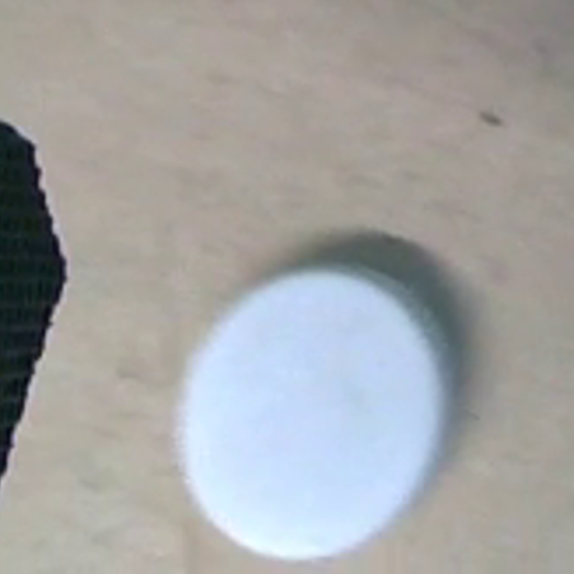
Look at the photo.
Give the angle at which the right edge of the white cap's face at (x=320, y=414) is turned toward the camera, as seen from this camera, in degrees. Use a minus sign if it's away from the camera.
15
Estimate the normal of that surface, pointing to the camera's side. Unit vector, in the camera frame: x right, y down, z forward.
(-0.27, 0.00, -0.96)
